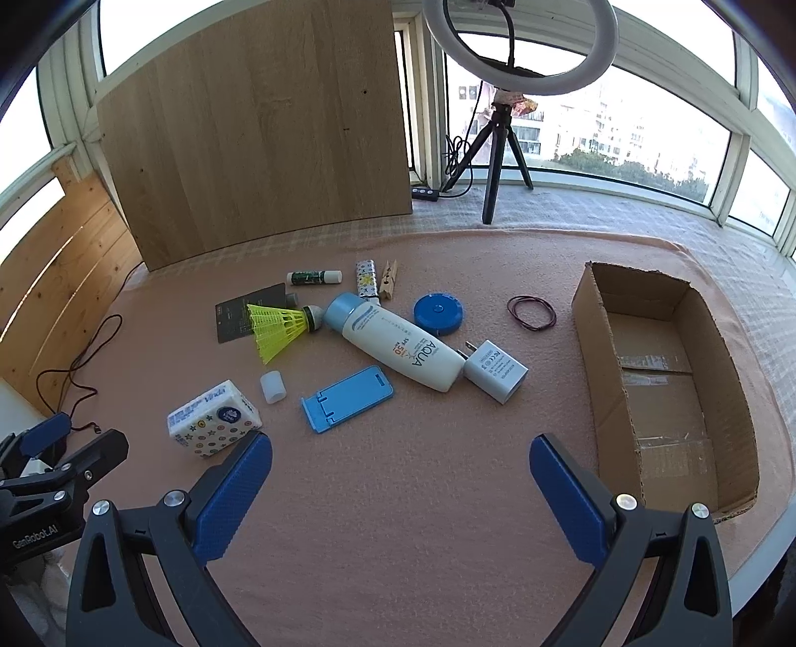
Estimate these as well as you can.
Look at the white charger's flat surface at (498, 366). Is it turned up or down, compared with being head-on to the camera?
Up
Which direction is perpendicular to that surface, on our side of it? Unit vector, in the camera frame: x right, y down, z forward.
(-0.09, -0.66, -0.75)
